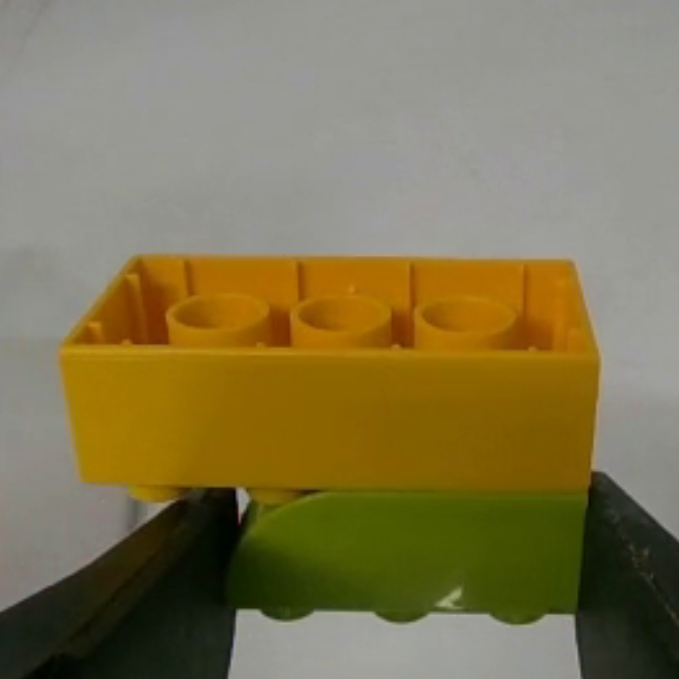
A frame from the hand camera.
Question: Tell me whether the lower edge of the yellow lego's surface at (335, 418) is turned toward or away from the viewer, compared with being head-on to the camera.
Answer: away

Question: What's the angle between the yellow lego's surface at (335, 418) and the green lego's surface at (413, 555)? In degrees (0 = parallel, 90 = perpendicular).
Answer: 3°

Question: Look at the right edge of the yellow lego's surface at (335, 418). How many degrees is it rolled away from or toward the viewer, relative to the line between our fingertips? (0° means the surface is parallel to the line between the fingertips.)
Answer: toward by 2°

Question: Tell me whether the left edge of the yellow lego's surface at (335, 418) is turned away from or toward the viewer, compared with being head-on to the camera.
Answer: away

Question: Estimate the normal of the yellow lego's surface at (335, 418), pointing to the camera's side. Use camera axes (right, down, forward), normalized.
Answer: [-0.12, 0.47, -0.87]

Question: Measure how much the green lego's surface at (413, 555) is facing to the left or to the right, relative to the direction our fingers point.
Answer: left by 2°

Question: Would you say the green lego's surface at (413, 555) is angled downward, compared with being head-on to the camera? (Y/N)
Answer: Y

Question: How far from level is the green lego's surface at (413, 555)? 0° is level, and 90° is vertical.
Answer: 40°

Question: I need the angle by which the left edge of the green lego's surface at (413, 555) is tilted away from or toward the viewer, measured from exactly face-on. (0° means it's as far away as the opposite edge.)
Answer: away by 4°

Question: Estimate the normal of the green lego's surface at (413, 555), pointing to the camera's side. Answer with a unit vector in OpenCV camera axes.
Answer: [-0.12, 0.42, -0.90]

